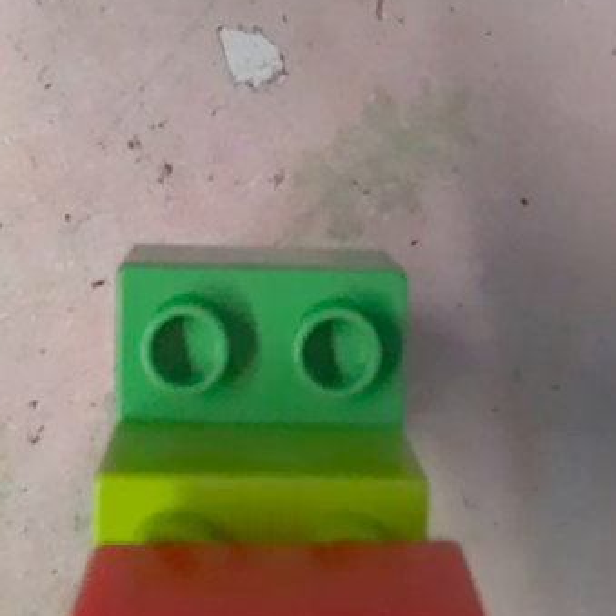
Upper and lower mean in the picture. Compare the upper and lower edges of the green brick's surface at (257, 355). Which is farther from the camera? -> Lower.
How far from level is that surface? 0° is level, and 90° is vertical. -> 5°.
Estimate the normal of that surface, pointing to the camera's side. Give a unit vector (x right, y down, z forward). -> [0.02, 0.11, -0.99]
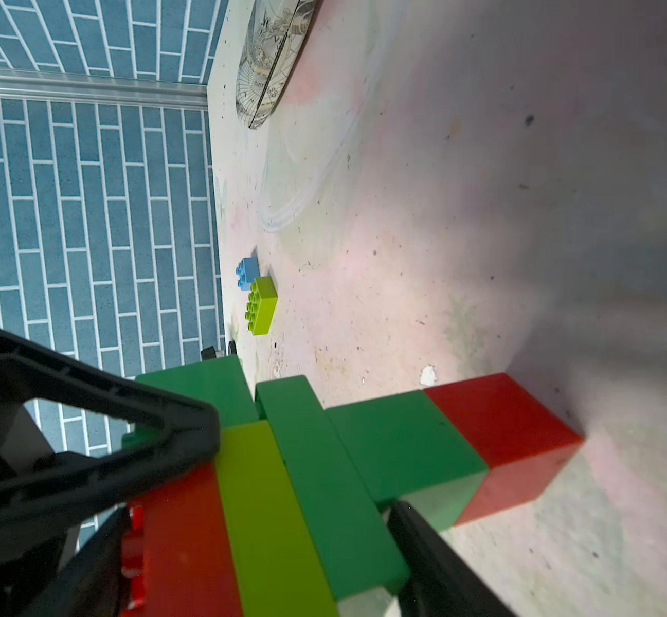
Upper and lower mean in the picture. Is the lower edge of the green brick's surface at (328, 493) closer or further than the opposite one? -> Closer.
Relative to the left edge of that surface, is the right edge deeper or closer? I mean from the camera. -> Deeper.
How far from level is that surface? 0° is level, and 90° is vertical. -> 88°.
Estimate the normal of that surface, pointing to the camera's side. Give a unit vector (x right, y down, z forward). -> [0.19, -0.83, -0.52]
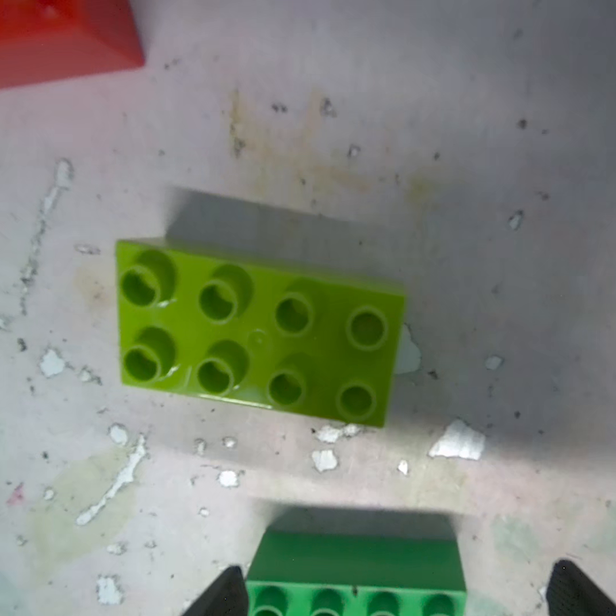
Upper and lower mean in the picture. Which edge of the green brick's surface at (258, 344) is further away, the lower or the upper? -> Lower.
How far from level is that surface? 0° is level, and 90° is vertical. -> 1°.
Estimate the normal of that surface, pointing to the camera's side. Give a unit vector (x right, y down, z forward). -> [-0.18, 0.21, -0.96]
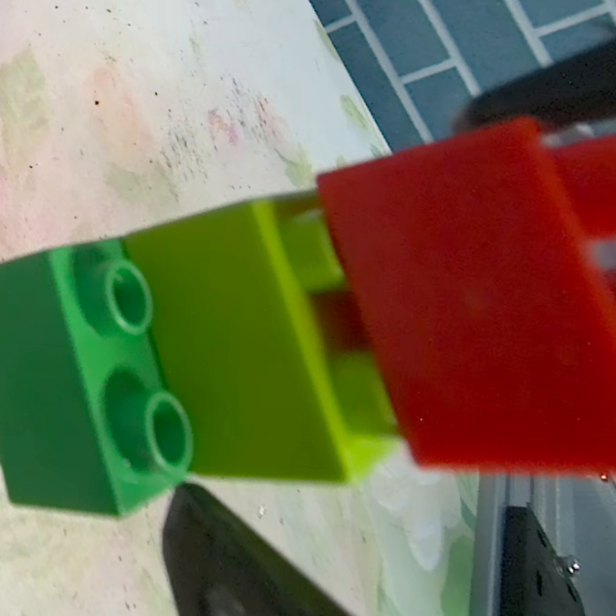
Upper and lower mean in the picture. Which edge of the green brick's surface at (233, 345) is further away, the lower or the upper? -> Lower.
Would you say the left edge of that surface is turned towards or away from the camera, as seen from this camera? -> Away.
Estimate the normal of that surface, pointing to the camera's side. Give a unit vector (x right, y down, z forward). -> [-0.27, 0.13, -0.95]
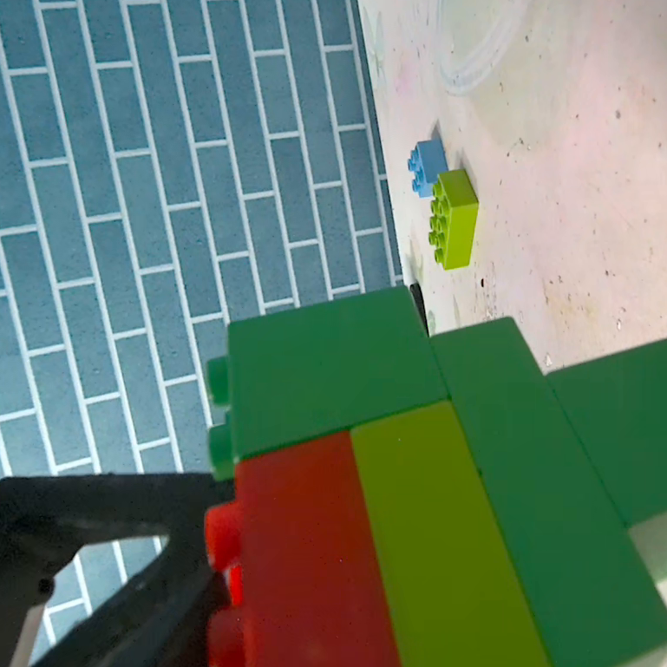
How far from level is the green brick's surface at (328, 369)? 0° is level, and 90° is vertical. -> 89°.
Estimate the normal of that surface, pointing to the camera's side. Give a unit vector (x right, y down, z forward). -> [-0.12, -0.66, -0.74]
